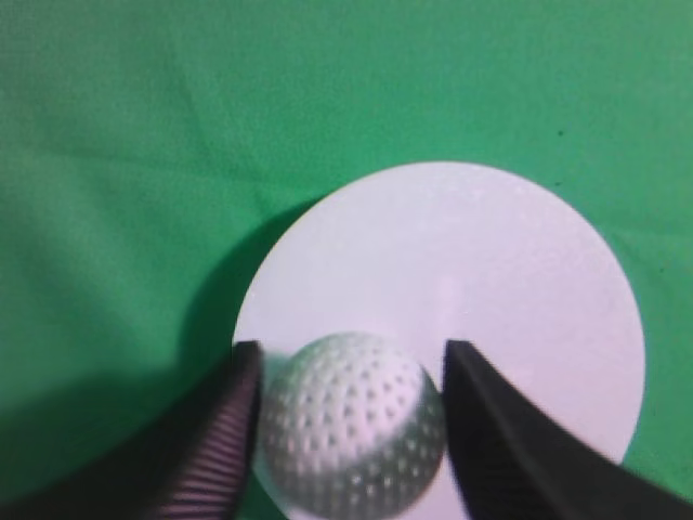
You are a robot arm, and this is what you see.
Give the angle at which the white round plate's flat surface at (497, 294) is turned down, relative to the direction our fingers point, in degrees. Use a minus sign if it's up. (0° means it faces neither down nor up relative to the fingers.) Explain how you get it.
Normal (right, down, forward): [-0.05, 0.07, -1.00]
Fingers: [0.01, -0.39, 0.92]
Result: -19
